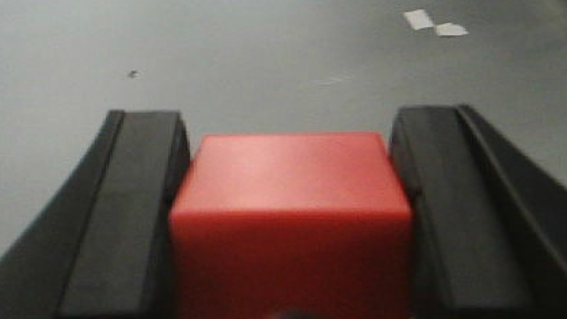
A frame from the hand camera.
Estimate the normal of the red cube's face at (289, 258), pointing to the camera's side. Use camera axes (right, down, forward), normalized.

x=-0.01, y=0.57, z=-0.82

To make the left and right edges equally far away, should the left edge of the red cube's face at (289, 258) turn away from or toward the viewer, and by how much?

0°

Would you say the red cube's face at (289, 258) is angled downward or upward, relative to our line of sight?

Downward

